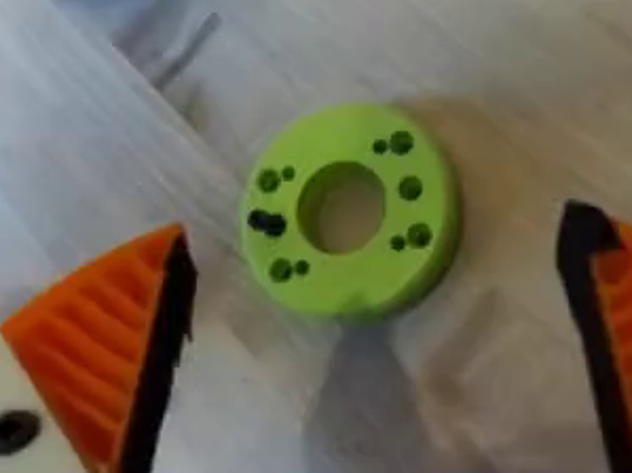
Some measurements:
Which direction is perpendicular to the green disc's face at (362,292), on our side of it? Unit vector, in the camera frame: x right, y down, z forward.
x=-0.32, y=-0.28, z=-0.90
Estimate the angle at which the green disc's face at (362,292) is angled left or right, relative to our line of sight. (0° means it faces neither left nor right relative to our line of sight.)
left by 16 degrees
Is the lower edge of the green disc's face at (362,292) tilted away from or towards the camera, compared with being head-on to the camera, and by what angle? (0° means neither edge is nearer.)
towards the camera by 12 degrees
